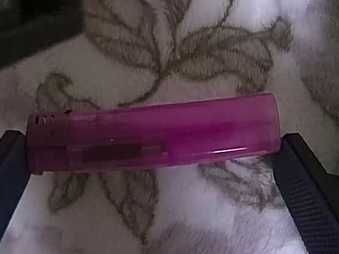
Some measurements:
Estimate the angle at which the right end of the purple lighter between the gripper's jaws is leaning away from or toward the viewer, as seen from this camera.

toward by 3 degrees

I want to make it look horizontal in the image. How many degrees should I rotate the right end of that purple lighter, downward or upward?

turn it down by 5 degrees

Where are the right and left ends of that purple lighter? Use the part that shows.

x=279, y=123 and x=26, y=144

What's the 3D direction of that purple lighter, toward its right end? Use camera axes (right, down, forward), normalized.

(1.00, -0.09, 0.00)

